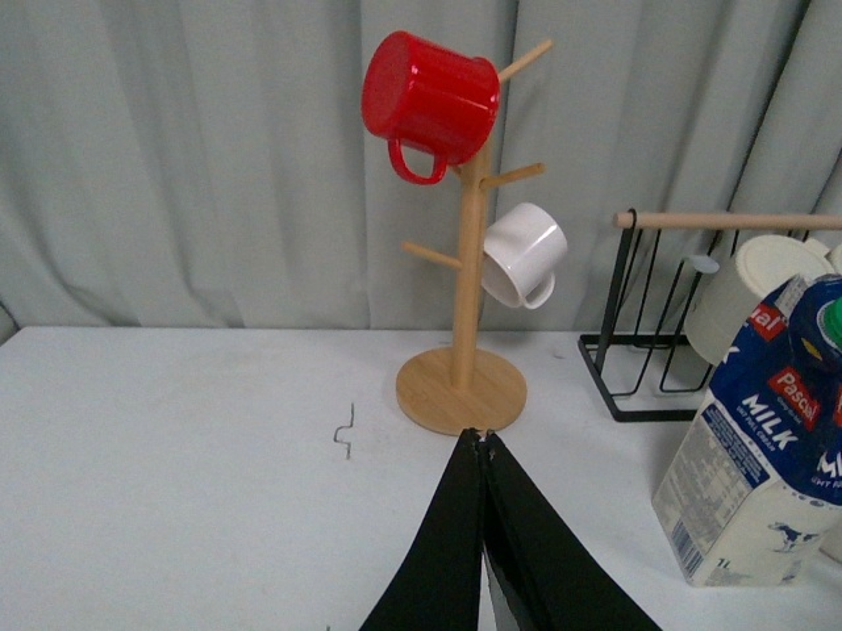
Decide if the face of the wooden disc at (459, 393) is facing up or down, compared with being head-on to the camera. up
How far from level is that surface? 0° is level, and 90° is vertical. 2°
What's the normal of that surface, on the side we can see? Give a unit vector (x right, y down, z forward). x=0.02, y=-0.85, z=-0.53
